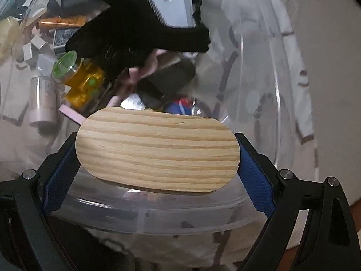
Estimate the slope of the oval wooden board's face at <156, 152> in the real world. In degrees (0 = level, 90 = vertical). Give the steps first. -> Normal (right, down, forward): x=0.09, y=-0.20, z=-0.98
Up: x=0.12, y=-0.10, z=-0.99
Result: 6°
